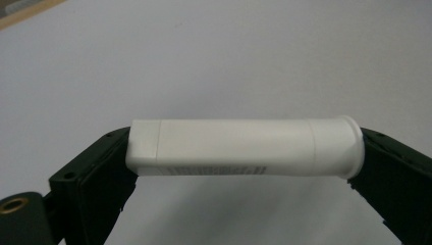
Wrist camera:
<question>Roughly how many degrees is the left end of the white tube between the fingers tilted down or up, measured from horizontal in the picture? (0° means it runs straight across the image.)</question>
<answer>Down by 1°</answer>
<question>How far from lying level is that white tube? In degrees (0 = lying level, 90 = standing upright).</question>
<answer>6°</answer>
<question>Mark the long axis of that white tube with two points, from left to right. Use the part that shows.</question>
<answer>(126, 150) and (363, 147)</answer>
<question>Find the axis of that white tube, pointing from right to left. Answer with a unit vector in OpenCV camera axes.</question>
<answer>(-1.00, 0.01, -0.01)</answer>
